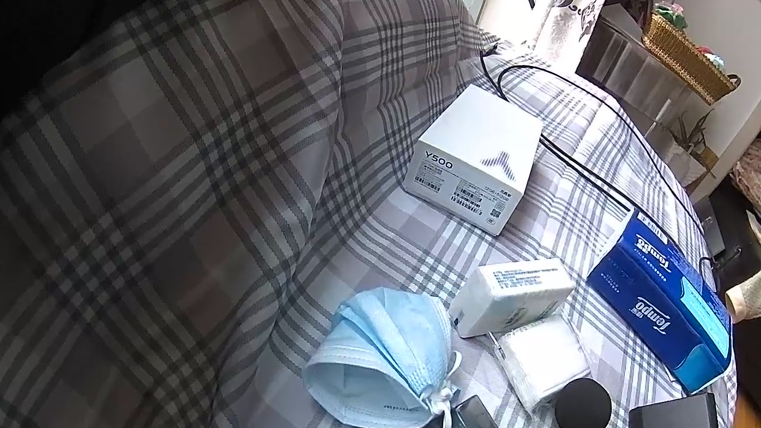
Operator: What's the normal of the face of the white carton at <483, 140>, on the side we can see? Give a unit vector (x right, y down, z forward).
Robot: (0.22, -0.71, -0.66)
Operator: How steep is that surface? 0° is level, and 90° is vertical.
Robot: 0°
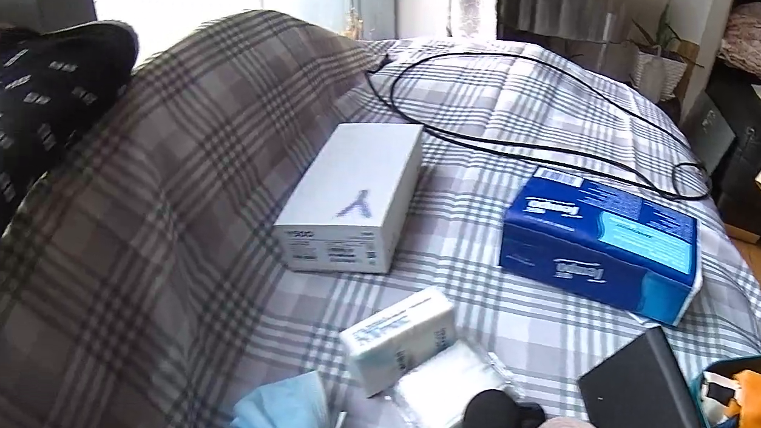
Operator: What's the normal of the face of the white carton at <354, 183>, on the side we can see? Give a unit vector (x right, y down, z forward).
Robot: (-0.10, -0.79, -0.60)
